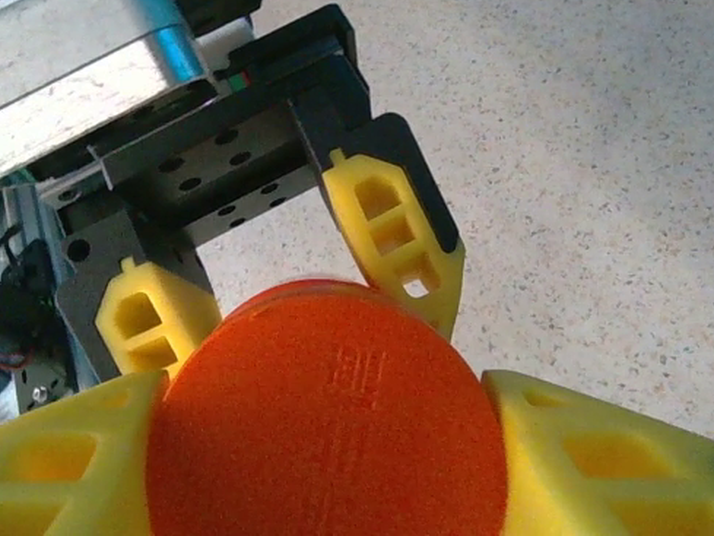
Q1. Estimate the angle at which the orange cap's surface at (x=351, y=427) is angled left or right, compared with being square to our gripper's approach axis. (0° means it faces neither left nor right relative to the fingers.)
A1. right by 4°

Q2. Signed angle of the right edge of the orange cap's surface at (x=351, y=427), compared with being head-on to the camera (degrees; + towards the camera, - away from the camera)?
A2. -6

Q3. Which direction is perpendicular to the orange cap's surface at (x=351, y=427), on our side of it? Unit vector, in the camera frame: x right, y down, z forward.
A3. x=0.11, y=-0.13, z=-0.99

